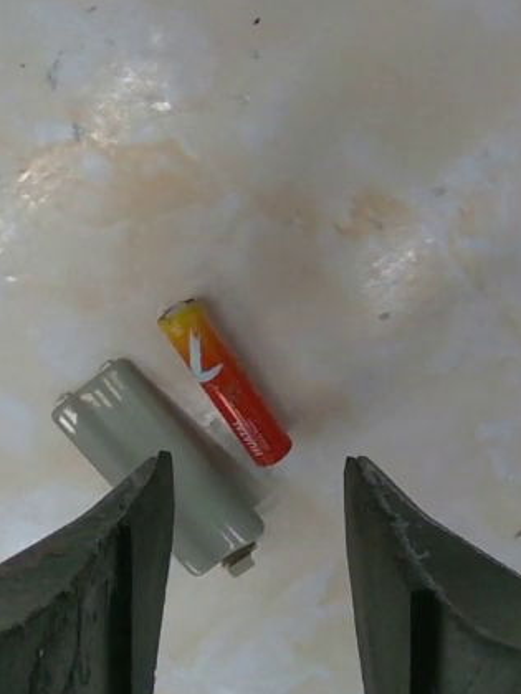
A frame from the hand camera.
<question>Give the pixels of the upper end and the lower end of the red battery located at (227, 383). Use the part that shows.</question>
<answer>(174, 305) and (279, 461)</answer>
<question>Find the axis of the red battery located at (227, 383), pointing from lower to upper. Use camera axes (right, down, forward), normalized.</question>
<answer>x=-0.52, y=-0.80, z=-0.29</answer>
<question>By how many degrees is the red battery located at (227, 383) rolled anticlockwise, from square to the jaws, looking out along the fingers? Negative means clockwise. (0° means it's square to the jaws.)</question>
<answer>34</answer>
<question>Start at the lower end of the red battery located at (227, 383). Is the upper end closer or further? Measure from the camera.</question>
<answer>Closer</answer>
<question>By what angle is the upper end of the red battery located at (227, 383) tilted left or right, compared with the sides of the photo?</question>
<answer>Left by 34 degrees</answer>
